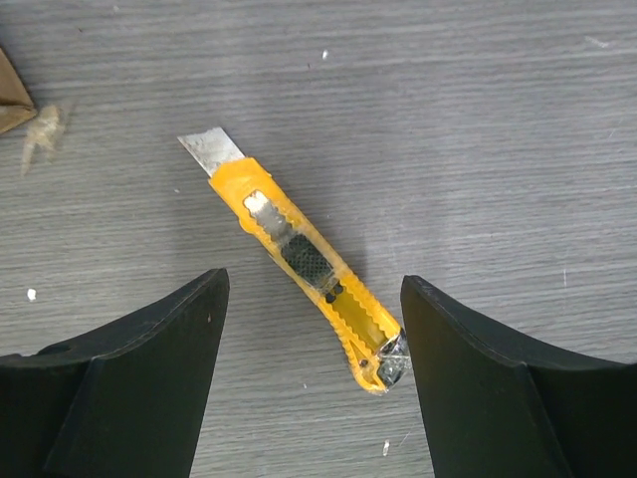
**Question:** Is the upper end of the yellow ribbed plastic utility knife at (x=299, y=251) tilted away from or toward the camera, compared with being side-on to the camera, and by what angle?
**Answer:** 4° toward the camera

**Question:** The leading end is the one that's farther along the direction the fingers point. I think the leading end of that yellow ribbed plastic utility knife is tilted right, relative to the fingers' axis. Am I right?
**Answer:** no

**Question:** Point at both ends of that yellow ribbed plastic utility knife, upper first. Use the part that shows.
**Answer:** (x=192, y=127) and (x=406, y=373)

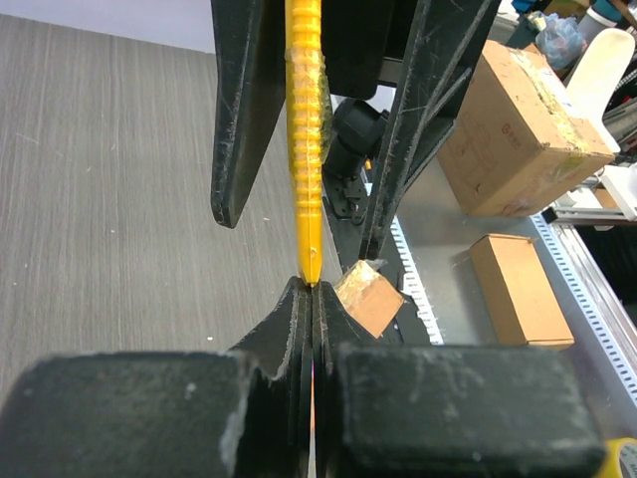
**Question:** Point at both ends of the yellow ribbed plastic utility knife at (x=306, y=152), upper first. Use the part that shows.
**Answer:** (x=301, y=0) and (x=309, y=284)

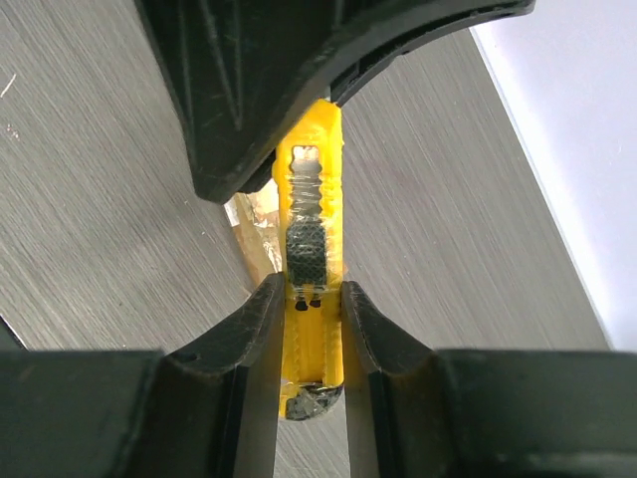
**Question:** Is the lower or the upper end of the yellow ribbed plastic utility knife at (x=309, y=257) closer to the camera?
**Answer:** the upper end

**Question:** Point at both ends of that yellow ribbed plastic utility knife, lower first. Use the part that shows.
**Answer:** (x=311, y=419) and (x=308, y=99)

